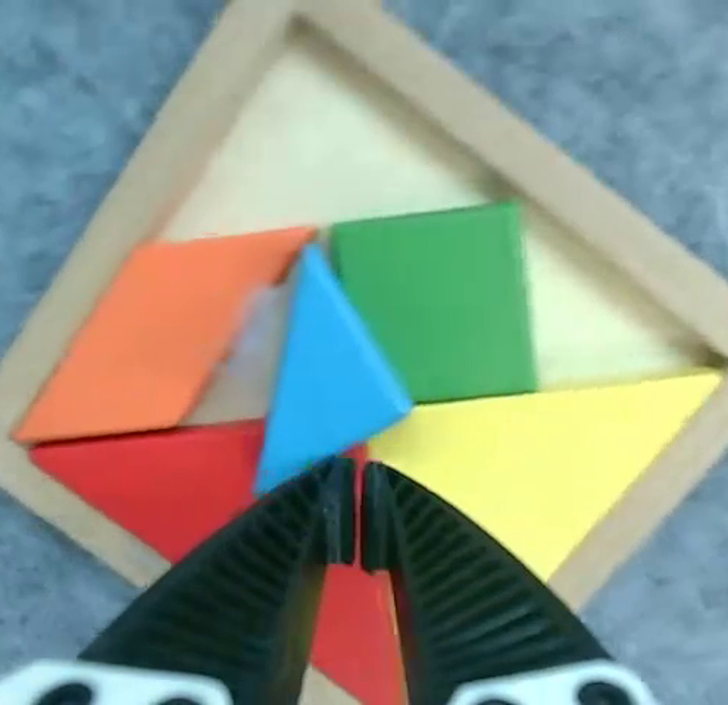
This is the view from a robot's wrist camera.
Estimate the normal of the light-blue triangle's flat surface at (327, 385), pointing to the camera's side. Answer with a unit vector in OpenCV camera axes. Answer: [-0.31, 0.11, -0.94]
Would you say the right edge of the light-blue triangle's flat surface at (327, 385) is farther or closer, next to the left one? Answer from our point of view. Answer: Closer
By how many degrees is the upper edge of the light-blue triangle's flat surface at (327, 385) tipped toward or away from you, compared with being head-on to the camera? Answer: Toward by 10 deg
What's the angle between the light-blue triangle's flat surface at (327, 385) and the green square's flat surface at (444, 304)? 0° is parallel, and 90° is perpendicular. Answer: 12 deg
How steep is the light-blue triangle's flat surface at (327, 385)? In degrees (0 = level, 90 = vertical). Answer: 13 deg
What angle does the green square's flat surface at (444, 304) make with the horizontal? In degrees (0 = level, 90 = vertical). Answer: 1 deg
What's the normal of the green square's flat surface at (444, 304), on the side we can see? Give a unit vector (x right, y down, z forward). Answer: [-0.11, 0.14, -0.98]
